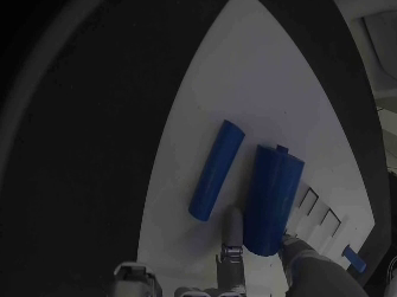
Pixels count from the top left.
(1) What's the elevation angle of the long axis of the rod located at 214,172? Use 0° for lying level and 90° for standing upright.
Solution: 3°
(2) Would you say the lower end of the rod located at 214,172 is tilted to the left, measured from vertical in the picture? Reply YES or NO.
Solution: YES
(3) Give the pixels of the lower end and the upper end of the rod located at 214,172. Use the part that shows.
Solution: 197,219 and 235,125
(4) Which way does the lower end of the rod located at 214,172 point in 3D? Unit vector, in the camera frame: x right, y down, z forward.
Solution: (-0.42, 0.91, 0.07)
